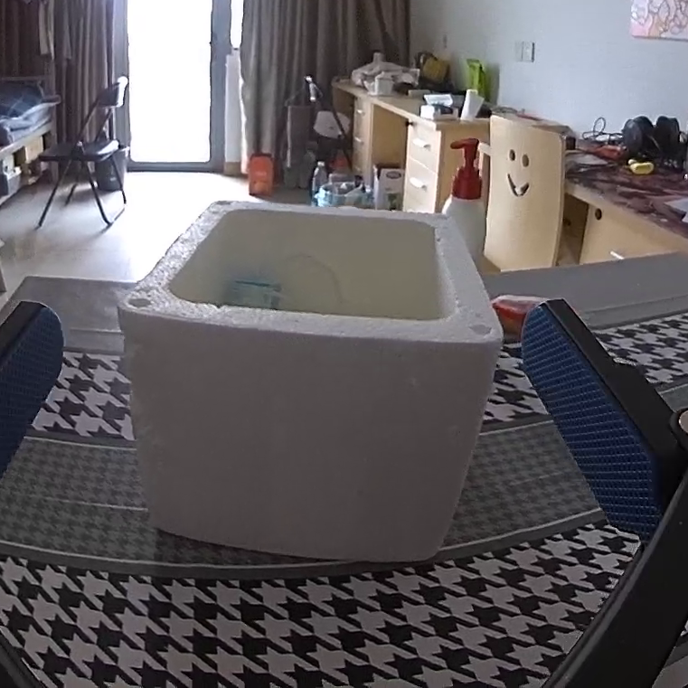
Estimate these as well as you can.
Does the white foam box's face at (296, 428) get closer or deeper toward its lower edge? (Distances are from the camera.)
deeper
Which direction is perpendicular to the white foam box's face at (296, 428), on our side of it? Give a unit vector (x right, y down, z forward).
(-0.04, 0.52, -0.85)
